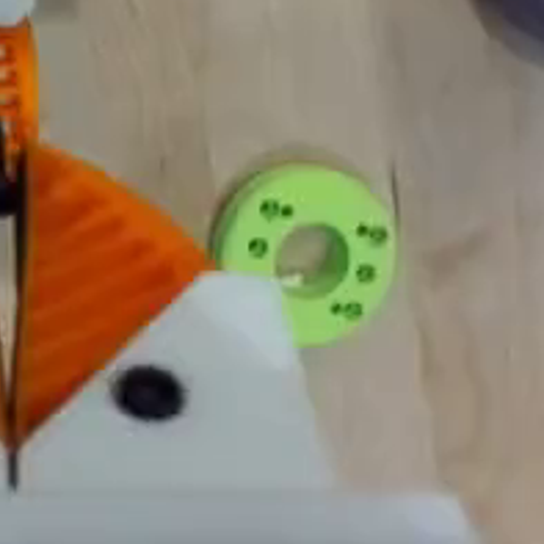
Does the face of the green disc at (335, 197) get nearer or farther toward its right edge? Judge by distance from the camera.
Farther.
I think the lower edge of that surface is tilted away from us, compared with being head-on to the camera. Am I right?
Yes.
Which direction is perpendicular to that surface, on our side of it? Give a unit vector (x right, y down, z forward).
[0.40, 0.29, -0.87]
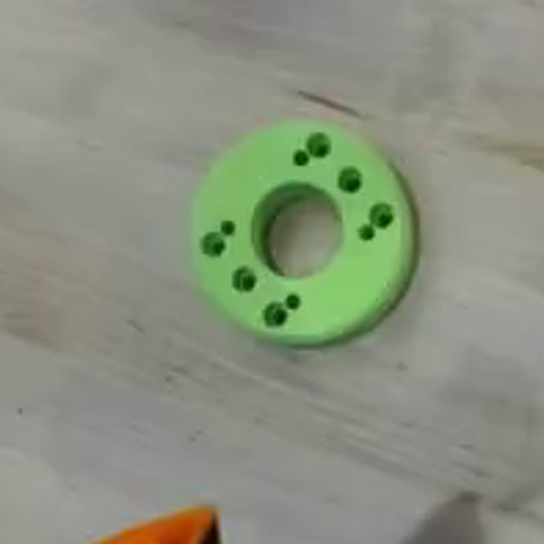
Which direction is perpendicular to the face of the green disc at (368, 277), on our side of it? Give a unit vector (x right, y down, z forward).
[-0.28, -0.19, -0.94]
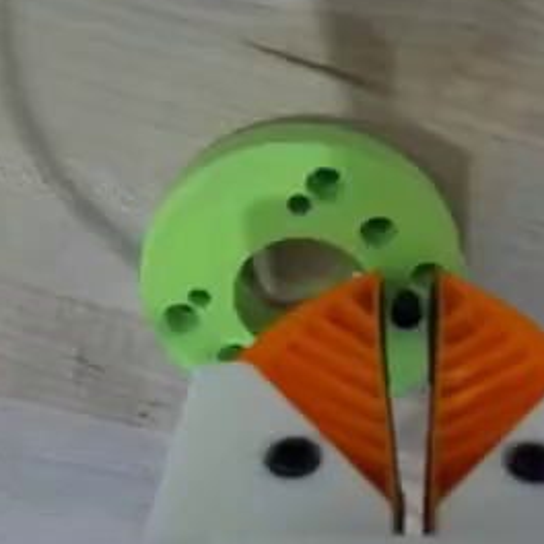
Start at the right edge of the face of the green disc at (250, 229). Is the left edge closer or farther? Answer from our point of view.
Farther.
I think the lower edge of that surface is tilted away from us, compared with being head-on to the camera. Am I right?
Yes.
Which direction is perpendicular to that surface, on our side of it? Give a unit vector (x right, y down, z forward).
[-0.12, 0.50, -0.86]
